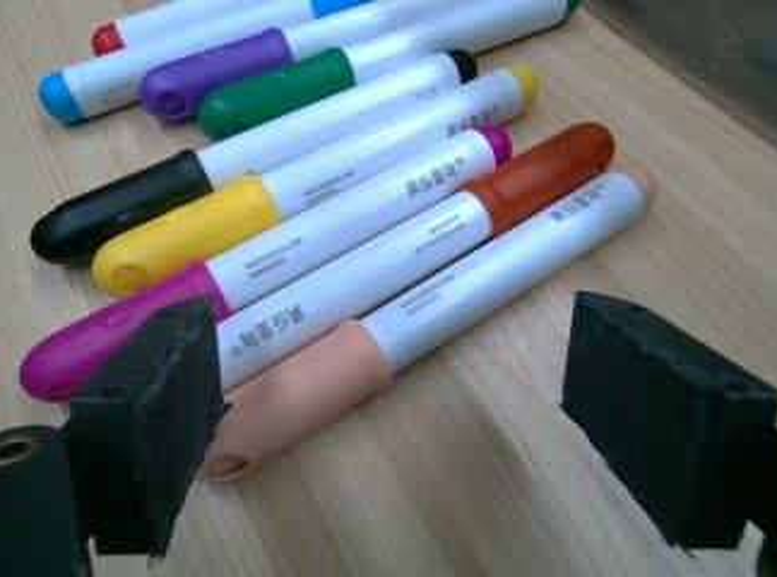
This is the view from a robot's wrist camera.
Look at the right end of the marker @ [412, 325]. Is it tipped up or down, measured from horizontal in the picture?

up

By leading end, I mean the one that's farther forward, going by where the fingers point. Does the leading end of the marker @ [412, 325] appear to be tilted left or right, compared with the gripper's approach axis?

right

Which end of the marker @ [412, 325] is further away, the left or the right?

right

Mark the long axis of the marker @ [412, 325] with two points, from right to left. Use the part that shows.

[648, 174] and [190, 466]

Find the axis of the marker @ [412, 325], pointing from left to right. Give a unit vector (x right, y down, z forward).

x=0.81, y=-0.49, z=0.33

